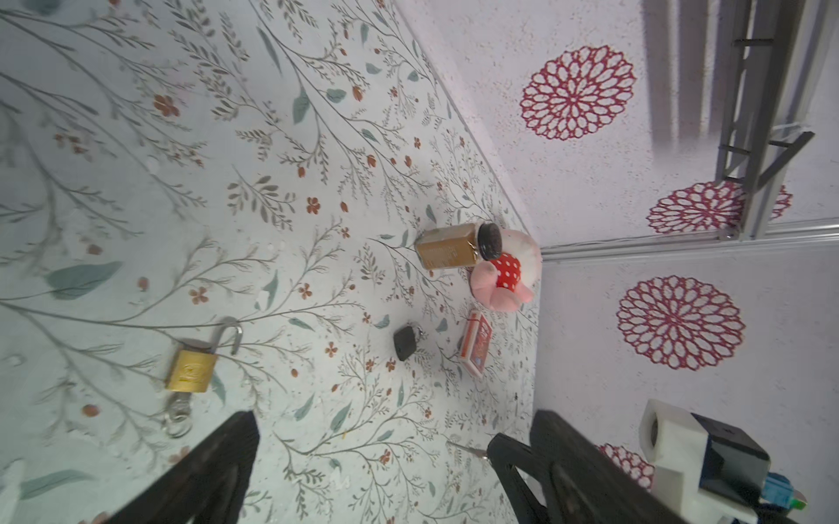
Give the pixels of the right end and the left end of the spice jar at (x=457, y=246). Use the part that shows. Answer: (x=501, y=237) and (x=416, y=255)
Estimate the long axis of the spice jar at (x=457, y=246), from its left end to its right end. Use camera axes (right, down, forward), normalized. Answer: x=0.82, y=-0.15, z=-0.56
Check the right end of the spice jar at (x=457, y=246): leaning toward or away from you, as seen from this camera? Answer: toward
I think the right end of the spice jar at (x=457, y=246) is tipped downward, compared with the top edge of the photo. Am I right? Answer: no
